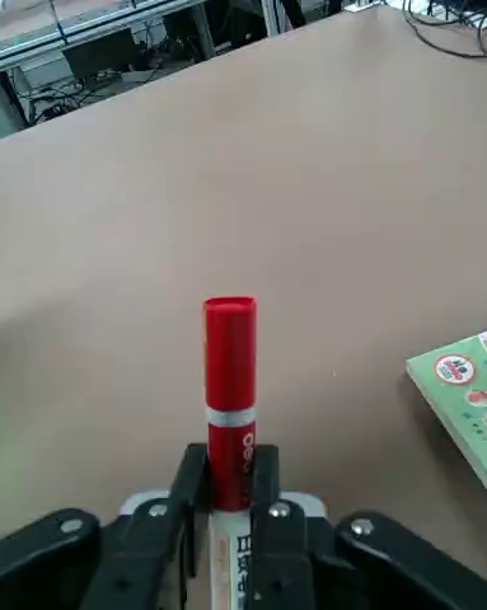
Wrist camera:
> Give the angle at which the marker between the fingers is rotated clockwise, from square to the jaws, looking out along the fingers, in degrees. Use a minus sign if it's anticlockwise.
0
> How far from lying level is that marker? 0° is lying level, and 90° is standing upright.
58 degrees.
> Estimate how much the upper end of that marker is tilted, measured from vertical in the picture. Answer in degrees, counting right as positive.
-1
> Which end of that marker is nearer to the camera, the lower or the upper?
Upper.
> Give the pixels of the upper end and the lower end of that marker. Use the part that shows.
226,296 and 233,609
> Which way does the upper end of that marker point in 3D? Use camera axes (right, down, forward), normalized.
[-0.01, -0.97, -0.23]
